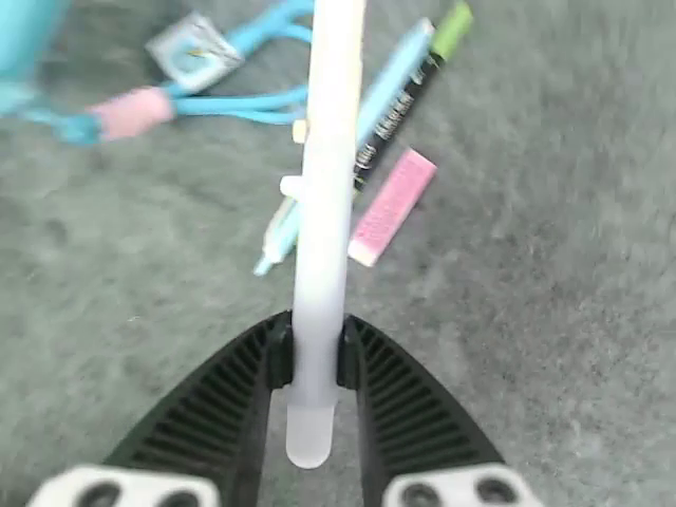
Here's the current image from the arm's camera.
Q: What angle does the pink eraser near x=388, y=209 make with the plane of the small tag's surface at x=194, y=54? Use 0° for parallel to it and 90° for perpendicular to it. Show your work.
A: Ends: lower x=355, y=260; upper x=423, y=156
Axis, upper to lower (right, down, forward): [-0.54, 0.84, 0.06]
Other normal: [0.12, 0.02, -0.99]
Result: 6°
